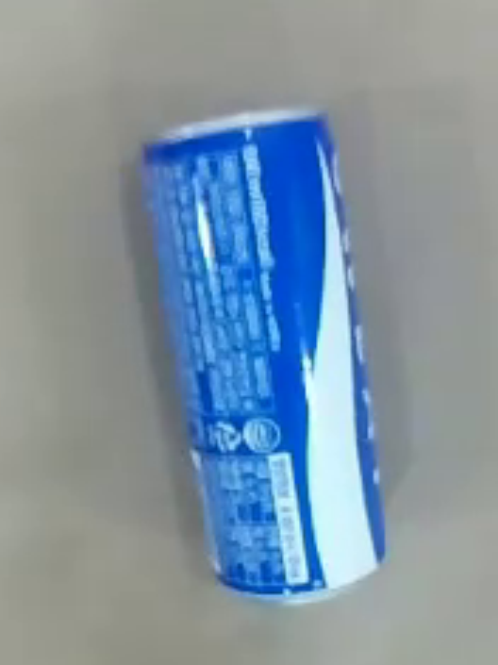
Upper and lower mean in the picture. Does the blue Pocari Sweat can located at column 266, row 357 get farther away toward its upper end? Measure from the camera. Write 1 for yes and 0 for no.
0

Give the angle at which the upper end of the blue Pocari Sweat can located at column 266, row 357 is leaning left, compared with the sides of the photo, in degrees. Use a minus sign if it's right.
7

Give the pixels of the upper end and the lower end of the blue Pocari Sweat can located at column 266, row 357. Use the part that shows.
column 236, row 115 and column 297, row 600

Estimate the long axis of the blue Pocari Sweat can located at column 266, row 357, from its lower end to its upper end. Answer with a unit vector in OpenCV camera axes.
x=-0.13, y=-0.98, z=-0.15

